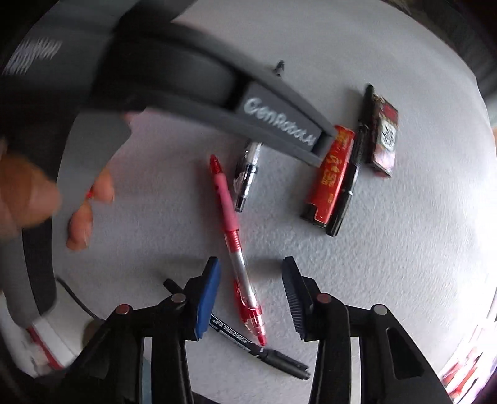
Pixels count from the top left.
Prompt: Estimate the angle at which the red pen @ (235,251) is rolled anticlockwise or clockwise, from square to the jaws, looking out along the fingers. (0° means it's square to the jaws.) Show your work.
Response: Ends: upper (216,154); lower (259,346)
Axis, lower to upper (right, down, forward): (-0.21, -0.97, 0.12)
Fingers: (0.01, -0.20, 0.98)
Result: Anticlockwise by 13°

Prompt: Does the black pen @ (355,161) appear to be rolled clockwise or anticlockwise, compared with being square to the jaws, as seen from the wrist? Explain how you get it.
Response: Ends: upper (370,84); lower (330,235)
Axis, lower to upper (right, down, forward): (0.41, -0.91, 0.09)
Fingers: (0.01, -0.20, 0.98)
Result: Clockwise

